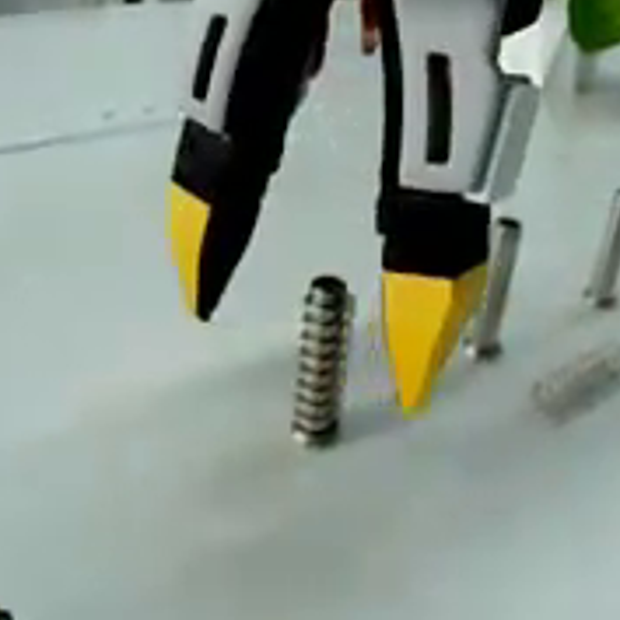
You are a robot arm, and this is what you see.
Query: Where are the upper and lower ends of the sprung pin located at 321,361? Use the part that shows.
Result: 331,275 and 312,447
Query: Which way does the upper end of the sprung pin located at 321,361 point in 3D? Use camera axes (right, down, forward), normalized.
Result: [0.09, -0.86, -0.51]
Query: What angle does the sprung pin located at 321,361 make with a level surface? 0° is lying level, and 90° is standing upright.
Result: 89 degrees
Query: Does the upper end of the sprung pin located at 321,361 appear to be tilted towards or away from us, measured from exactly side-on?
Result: towards
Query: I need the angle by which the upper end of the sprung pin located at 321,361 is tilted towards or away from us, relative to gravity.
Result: 0 degrees
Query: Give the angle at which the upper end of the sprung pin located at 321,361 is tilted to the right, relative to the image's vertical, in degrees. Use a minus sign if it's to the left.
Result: 6
